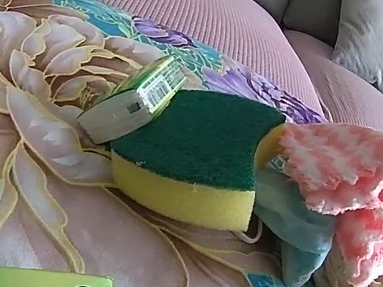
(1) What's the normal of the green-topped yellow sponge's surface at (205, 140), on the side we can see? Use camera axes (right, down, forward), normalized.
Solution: (0.04, -0.84, -0.54)
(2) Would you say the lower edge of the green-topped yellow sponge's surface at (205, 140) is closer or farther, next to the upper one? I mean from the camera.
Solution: closer
